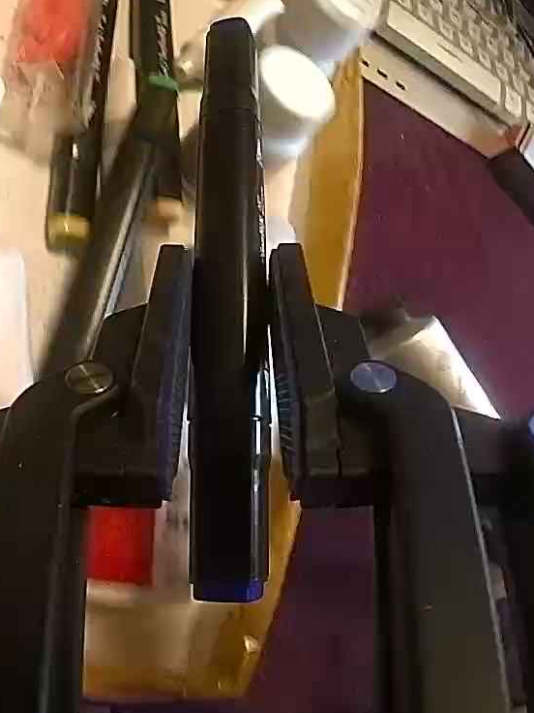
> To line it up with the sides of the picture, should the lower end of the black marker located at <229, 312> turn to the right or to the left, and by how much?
0 deg
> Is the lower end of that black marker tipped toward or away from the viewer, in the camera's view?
toward the viewer
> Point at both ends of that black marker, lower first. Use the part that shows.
<226, 601> and <230, 18>
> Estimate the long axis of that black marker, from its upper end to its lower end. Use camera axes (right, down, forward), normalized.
[0.03, 0.95, -0.31]
